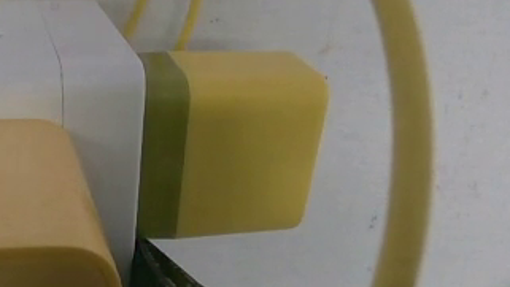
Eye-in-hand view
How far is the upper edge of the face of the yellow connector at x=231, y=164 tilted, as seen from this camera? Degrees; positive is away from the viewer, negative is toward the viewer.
-25
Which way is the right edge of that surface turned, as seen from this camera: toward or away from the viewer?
away
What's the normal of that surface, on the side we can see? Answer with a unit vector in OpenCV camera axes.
[0.41, 0.37, -0.83]
